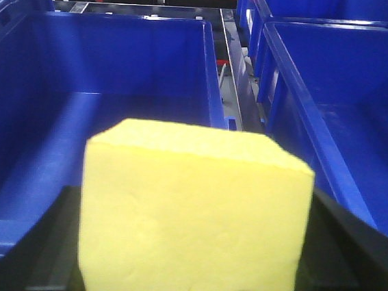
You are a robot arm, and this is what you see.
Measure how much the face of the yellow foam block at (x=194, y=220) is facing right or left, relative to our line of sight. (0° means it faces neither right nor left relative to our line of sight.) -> 2° right
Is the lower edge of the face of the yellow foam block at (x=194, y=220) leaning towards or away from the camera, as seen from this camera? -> away
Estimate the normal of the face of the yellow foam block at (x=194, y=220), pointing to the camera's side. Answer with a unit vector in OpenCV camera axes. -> x=0.03, y=0.36, z=-0.93
